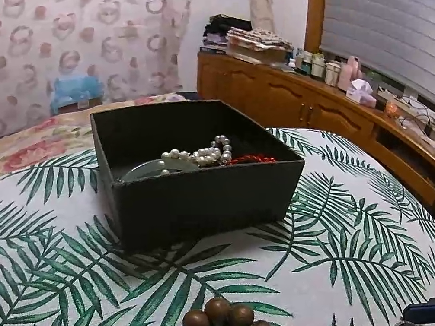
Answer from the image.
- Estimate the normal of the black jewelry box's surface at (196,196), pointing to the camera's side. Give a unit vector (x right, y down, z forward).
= [0.44, 0.51, -0.74]
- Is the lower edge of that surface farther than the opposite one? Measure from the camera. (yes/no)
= Yes
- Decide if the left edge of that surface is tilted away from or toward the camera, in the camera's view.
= Toward the camera
